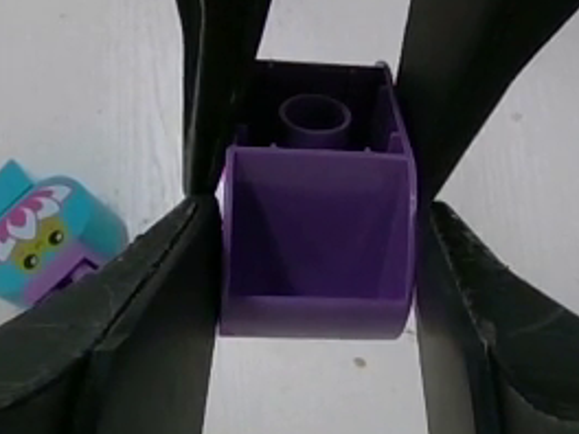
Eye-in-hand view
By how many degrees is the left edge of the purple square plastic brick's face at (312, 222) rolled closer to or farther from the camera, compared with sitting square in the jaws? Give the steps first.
Normal (right, down, forward): (0.03, 0.28, -0.96)
Line between the fingertips: (1.00, 0.00, -0.07)
Result: Closer to the camera by 6 degrees
